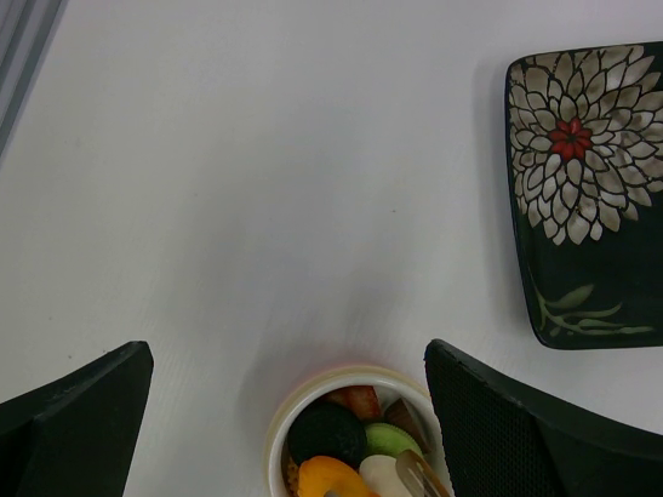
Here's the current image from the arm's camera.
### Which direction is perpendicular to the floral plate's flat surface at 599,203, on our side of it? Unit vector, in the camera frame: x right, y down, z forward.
(0.11, -0.12, -0.99)

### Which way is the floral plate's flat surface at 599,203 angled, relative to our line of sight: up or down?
up

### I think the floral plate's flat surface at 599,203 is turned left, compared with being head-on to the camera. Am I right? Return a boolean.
false

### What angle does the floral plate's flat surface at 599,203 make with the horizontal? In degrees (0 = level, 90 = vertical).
2 degrees

